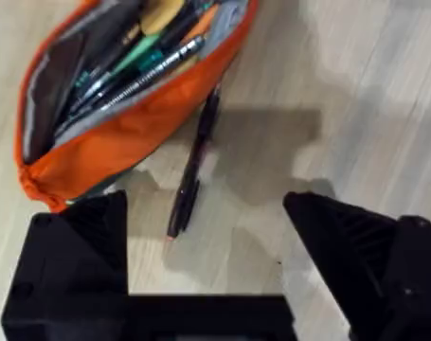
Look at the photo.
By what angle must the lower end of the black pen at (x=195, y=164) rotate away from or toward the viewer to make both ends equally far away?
Turn it 1° away from the viewer

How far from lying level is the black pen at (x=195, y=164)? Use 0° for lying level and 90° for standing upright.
0°

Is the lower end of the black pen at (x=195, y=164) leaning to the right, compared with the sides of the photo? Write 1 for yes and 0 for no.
0

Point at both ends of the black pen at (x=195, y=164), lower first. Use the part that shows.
(x=173, y=241) and (x=217, y=84)

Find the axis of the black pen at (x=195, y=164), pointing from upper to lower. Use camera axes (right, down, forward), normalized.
(-0.26, 0.97, -0.02)

